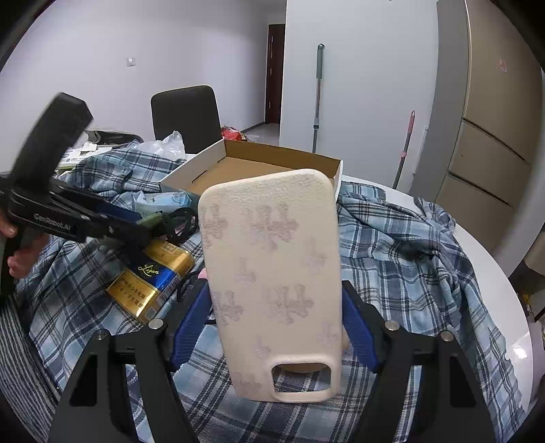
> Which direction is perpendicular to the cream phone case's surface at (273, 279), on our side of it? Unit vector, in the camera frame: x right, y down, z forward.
x=-0.17, y=-0.04, z=-0.99
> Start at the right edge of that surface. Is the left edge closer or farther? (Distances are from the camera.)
farther
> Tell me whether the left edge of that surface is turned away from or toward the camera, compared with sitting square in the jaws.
away
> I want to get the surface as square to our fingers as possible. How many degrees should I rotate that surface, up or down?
turn it 15° down
